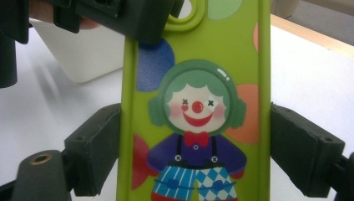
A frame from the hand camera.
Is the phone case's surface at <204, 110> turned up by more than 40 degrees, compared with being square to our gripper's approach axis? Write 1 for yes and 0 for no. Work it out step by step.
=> Normal (right, down, forward): [-0.01, -0.04, -1.00]
Fingers: [-0.01, -0.31, 0.95]
Result: 0
